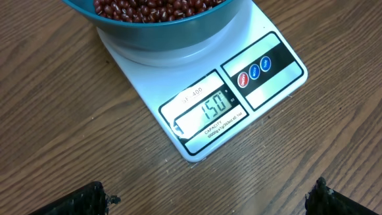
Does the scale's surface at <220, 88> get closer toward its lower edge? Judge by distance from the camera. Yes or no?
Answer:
yes
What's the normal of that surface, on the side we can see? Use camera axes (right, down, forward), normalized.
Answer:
[-0.03, -0.18, -0.98]
